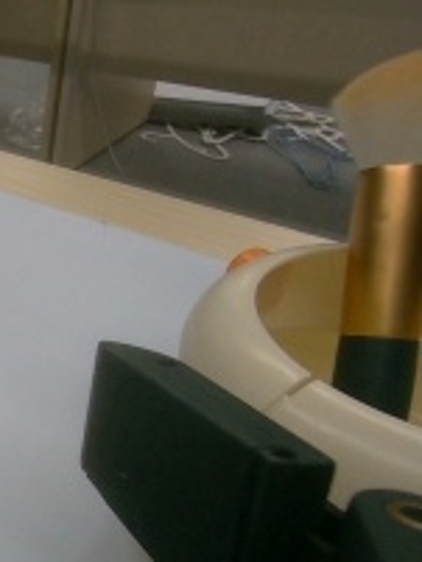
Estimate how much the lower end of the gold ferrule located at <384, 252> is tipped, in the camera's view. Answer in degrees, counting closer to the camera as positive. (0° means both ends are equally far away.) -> 5
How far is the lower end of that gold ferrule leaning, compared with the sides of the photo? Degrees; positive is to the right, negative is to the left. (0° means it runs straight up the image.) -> -4
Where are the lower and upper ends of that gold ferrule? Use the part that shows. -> <378, 336> and <391, 165>
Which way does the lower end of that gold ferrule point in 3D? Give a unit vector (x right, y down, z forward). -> x=-0.03, y=1.00, z=-0.05
